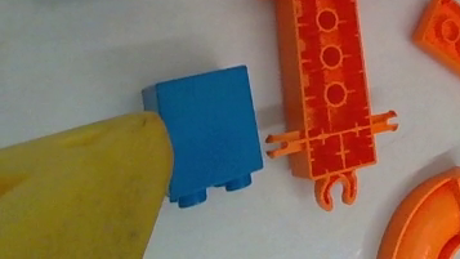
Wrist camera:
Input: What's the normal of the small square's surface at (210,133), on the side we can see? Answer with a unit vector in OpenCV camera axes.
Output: x=0.26, y=0.03, z=-0.97
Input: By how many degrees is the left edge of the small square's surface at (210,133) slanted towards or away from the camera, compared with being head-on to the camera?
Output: towards the camera by 13°
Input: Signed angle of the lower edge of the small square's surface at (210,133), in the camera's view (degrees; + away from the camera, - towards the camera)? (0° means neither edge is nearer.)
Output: 2
